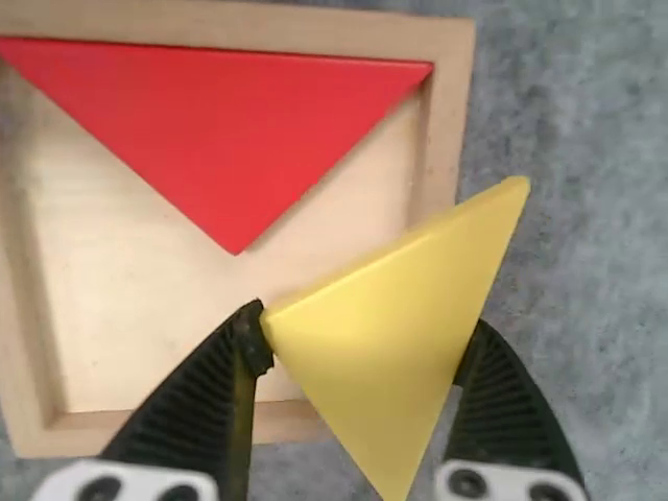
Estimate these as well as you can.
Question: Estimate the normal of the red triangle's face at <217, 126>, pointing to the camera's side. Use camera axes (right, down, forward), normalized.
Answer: [0.15, 0.32, -0.94]

